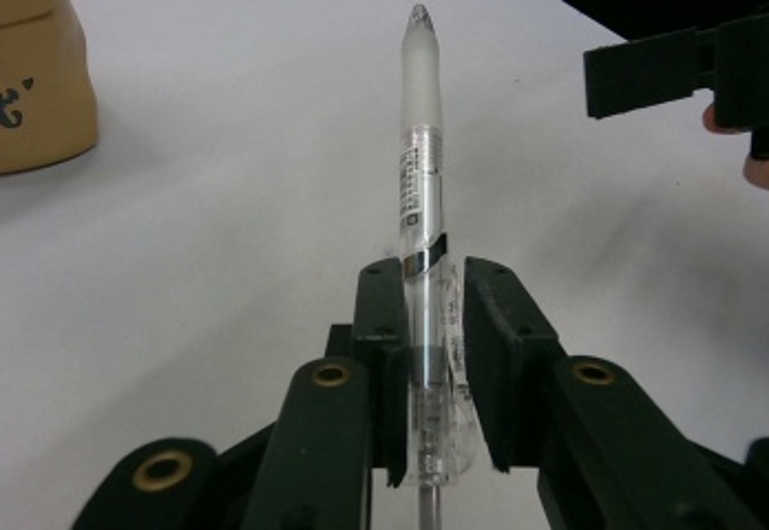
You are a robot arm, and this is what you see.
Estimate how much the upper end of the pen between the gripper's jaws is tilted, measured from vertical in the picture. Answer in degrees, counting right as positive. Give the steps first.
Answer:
Ends: upper x=414, y=5; lower x=434, y=528
Result: -2
